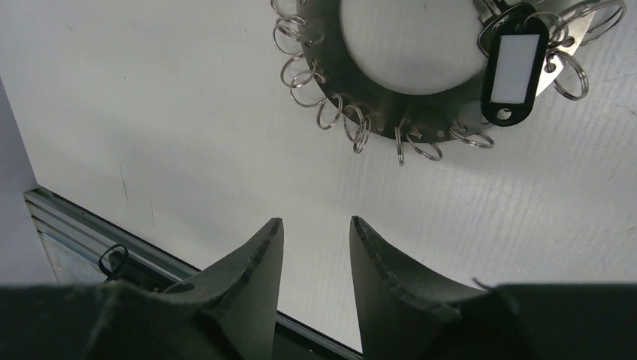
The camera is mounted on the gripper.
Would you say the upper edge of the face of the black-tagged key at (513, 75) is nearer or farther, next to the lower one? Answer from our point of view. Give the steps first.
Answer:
Normal (right, down, forward): [-0.49, 0.41, -0.77]
Result: nearer
